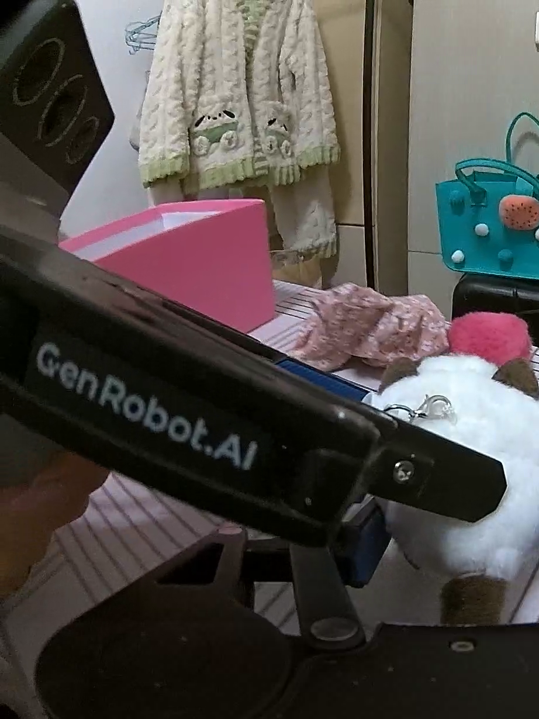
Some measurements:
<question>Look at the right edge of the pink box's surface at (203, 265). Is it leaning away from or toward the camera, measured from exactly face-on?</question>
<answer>away</answer>
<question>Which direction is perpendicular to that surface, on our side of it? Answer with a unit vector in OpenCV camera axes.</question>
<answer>(0.68, 0.22, -0.70)</answer>
